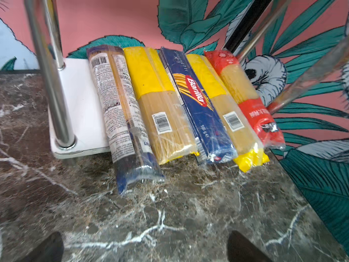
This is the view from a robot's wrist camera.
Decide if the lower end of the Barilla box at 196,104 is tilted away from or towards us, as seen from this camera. towards us
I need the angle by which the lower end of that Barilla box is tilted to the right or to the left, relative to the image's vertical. 25° to the right
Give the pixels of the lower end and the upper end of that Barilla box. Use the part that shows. 224,163 and 167,42
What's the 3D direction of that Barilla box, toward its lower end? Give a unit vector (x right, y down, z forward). [0.32, 0.83, -0.46]
